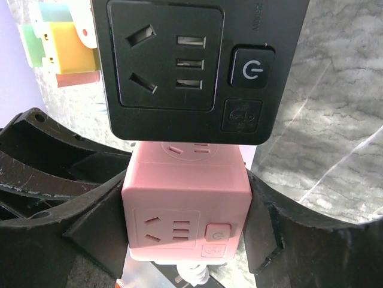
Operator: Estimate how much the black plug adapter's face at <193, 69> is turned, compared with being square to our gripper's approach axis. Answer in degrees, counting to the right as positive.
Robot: 2
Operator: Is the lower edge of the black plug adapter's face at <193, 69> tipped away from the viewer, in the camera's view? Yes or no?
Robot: yes
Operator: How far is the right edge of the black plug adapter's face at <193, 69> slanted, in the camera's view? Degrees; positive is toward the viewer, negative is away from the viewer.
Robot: -1
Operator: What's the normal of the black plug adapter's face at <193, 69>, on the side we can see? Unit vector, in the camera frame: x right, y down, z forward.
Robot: x=0.00, y=0.50, z=-0.86
